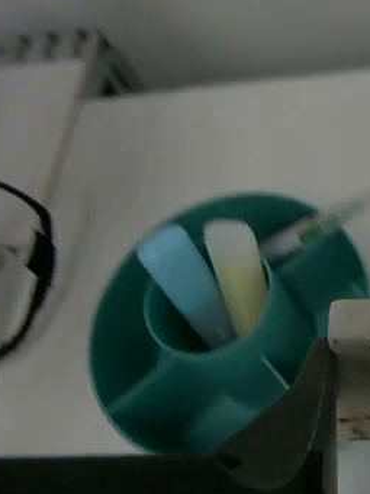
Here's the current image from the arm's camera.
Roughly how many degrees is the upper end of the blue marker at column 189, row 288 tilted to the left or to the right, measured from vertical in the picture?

33 deg left

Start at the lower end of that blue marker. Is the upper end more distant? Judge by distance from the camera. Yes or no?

No

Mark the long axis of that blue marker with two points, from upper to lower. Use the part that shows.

column 154, row 232 and column 224, row 342

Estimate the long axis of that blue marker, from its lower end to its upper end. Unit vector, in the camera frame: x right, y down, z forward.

[-0.42, -0.73, -0.53]

